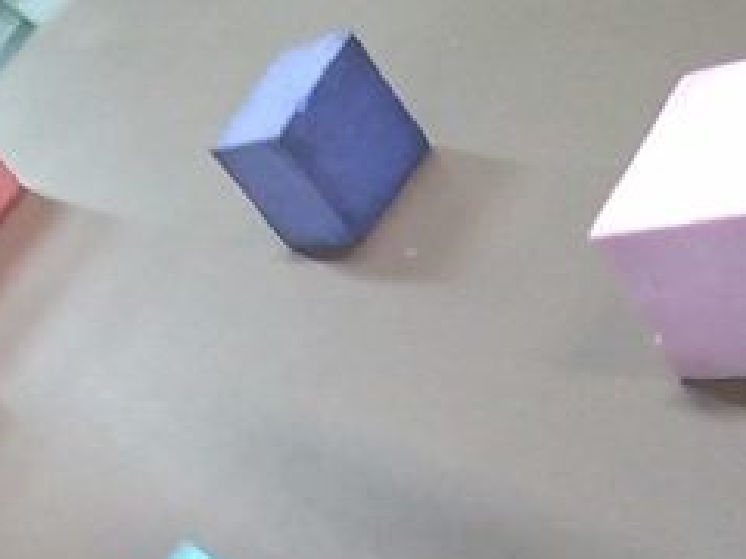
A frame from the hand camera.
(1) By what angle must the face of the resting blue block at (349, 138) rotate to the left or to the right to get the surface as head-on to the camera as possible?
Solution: turn it to the left by 36°
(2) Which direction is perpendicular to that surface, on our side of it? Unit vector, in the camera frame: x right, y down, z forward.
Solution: (0.61, 0.09, -0.79)
